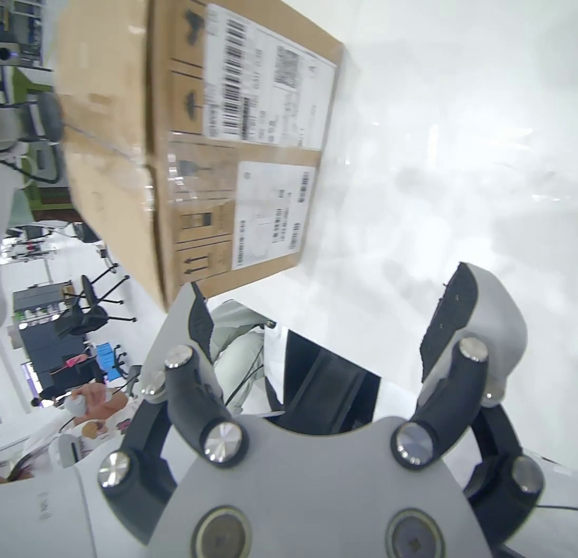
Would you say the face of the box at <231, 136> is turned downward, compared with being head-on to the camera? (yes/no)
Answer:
yes
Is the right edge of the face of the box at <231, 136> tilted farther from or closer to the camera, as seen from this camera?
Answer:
farther
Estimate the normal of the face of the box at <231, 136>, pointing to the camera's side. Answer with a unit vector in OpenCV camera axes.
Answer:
[0.70, 0.47, -0.55]
